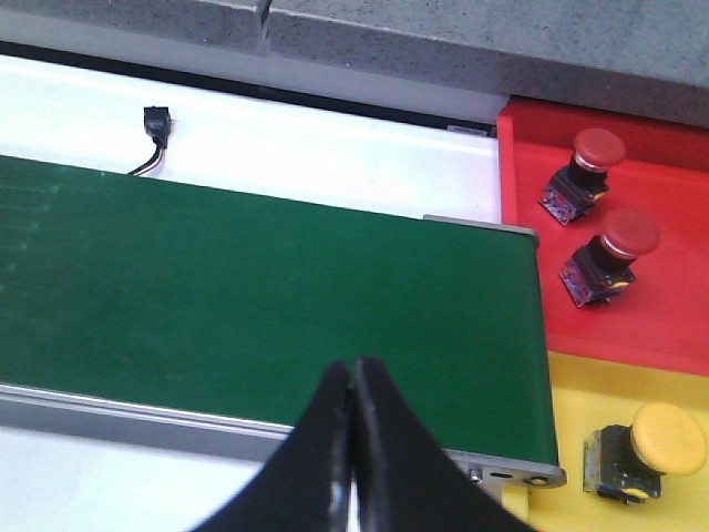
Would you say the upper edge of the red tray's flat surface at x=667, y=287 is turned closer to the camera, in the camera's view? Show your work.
Normal (right, down, forward): x=0.08, y=-0.56, z=-0.82
Result: no
